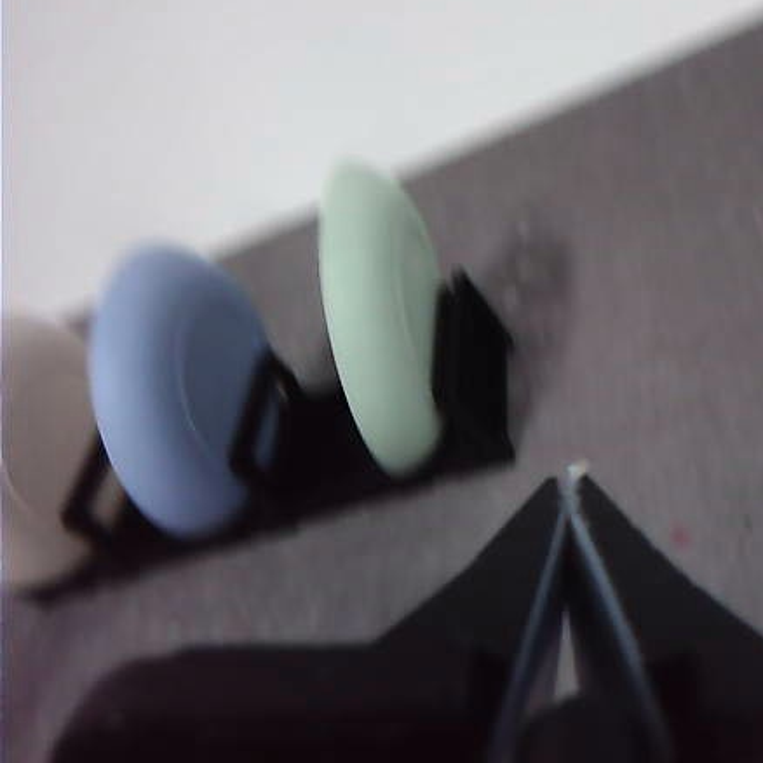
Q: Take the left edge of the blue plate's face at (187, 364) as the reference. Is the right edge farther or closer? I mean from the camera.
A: Farther.
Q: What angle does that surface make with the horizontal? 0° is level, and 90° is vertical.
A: 79°.
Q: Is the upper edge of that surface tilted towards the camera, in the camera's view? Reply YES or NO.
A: NO
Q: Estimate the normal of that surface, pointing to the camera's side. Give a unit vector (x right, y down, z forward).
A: [0.92, -0.15, -0.37]
